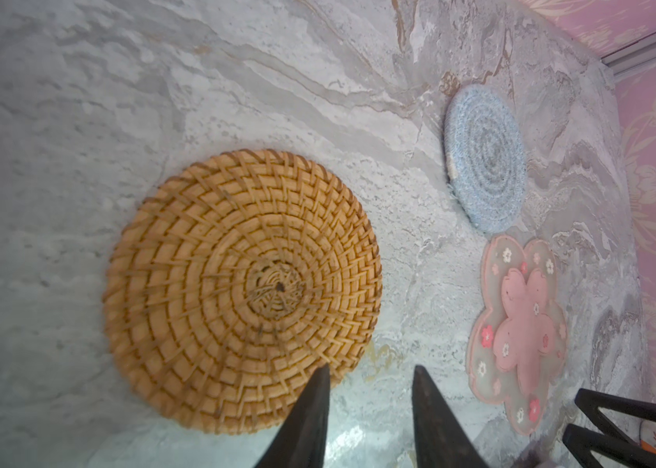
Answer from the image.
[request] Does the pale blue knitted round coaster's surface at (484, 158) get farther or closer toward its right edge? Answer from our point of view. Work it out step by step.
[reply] Normal (right, down, forward): [0.42, -0.07, -0.91]
Result: farther
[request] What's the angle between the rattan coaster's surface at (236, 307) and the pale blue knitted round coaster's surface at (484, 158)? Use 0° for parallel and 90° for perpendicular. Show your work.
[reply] Normal (right, down, forward): [0.40, -0.06, -0.91]
Other normal: [0.42, -0.07, -0.91]
Result: 1 degree
